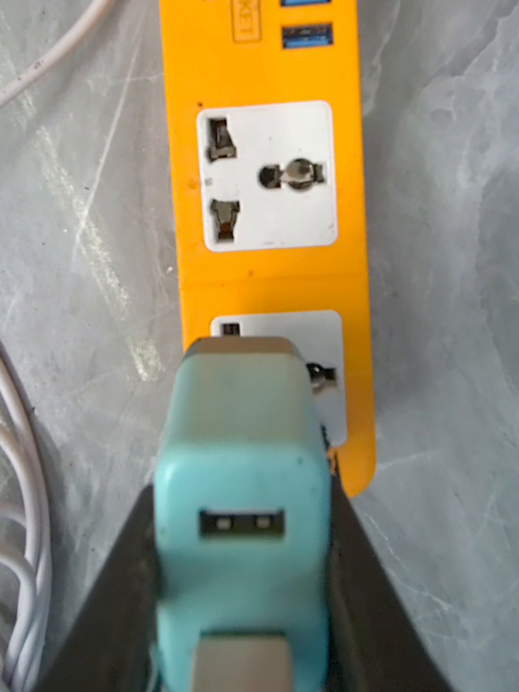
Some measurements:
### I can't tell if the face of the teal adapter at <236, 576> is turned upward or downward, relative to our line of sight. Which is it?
down

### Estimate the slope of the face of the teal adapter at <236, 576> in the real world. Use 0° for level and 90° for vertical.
4 degrees

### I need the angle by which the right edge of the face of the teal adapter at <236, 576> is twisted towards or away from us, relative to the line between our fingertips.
0 degrees

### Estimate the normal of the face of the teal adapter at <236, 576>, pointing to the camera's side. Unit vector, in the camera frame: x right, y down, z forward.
(0.03, 0.26, -0.97)

